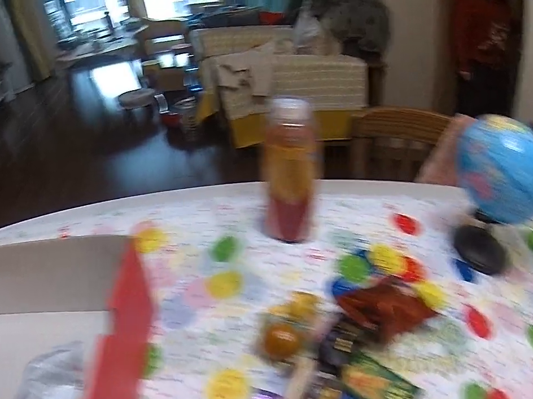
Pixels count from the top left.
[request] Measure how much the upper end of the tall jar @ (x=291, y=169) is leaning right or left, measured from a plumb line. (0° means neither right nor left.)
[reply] 1° right
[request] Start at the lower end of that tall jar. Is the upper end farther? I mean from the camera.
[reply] no
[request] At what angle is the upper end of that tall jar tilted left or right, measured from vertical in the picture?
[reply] 1° right
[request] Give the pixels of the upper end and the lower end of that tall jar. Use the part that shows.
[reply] (x=291, y=97) and (x=288, y=241)
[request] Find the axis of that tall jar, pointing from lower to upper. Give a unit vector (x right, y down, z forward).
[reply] (0.03, -0.90, -0.43)
